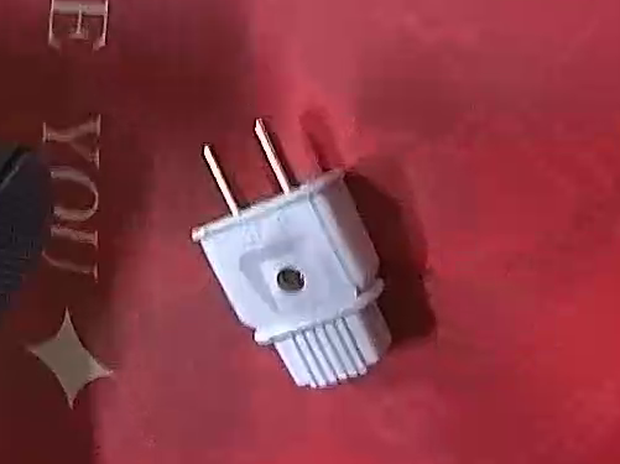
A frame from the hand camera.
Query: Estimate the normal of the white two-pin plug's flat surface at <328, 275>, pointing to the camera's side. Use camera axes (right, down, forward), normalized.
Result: (-0.26, 0.25, -0.93)
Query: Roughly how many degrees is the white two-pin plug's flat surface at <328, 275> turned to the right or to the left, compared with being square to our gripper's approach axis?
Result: left by 12°
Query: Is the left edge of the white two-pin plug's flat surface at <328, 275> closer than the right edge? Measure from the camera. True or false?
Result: false
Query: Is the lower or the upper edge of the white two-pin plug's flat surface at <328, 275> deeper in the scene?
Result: lower
